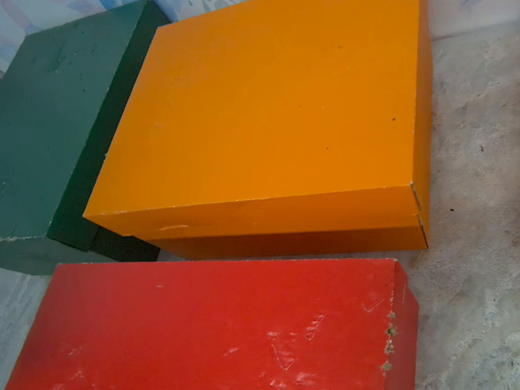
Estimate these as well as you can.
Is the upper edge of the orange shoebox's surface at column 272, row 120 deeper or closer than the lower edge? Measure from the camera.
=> Deeper.
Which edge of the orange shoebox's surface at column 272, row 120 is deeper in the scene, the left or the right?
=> The left edge.
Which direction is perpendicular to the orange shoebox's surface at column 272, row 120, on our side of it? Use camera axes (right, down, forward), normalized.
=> x=-0.55, y=-0.52, z=-0.65
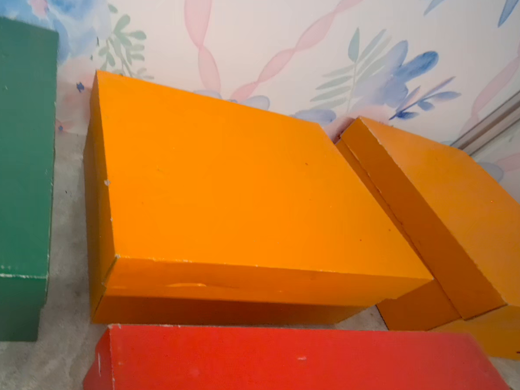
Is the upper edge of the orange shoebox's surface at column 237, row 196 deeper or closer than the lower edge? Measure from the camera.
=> Deeper.
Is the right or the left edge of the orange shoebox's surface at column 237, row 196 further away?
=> The right edge.
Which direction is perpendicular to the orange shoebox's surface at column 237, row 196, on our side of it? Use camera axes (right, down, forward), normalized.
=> x=0.54, y=-0.68, z=-0.50
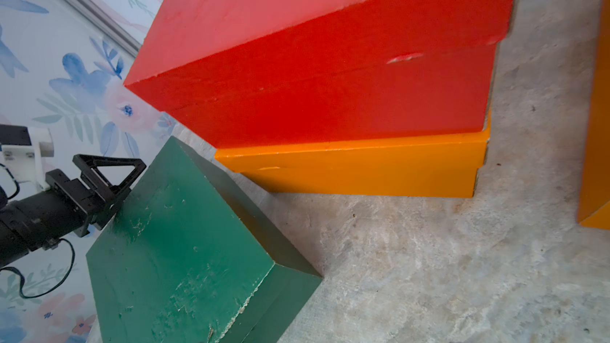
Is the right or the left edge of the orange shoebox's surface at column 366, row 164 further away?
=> The left edge.
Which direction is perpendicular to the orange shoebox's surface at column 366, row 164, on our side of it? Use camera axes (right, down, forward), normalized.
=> x=-0.24, y=0.89, z=-0.39
